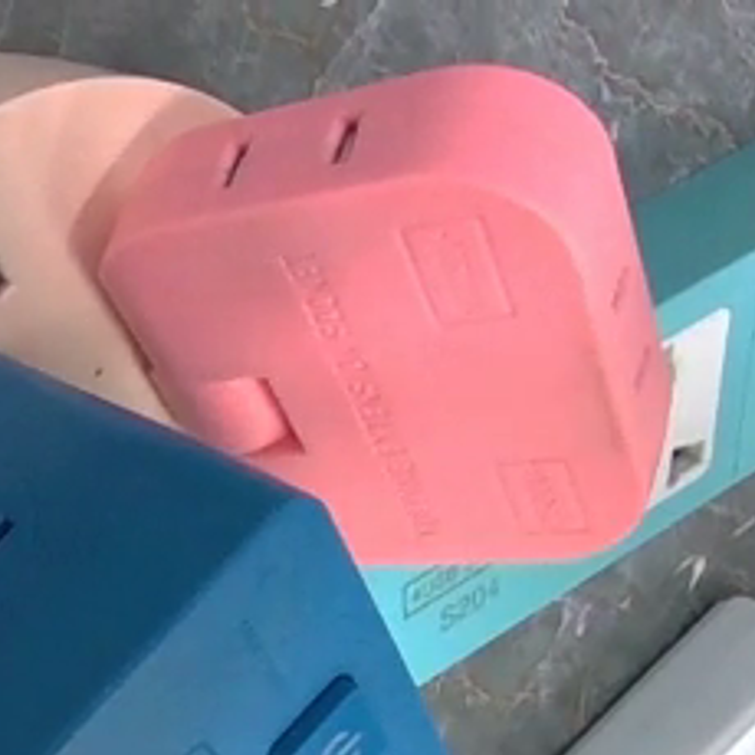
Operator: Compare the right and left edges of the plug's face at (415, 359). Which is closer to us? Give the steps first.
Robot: Normal (right, down, forward): x=-0.22, y=0.72, z=-0.65
Result: the right edge
